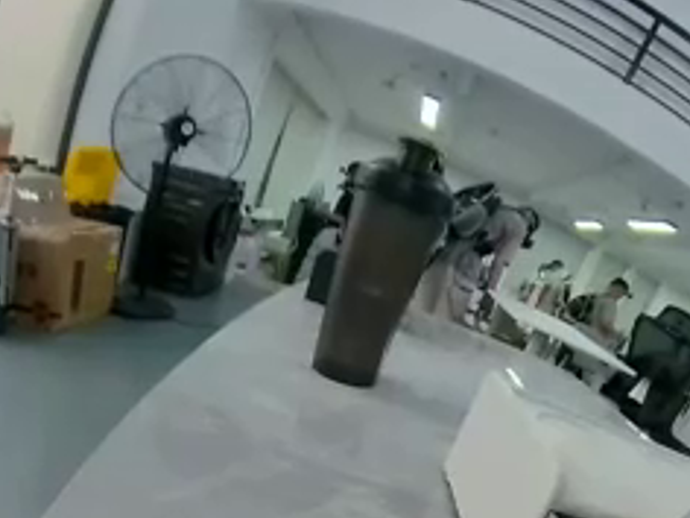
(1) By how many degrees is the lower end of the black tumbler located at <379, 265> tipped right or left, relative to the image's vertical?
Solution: 20° left
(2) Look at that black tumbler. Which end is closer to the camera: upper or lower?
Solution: The upper end
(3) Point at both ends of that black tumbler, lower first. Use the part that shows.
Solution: <340, 382> and <427, 143>
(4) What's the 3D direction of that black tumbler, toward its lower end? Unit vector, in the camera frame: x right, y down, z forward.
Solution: (-0.31, 0.94, 0.14)
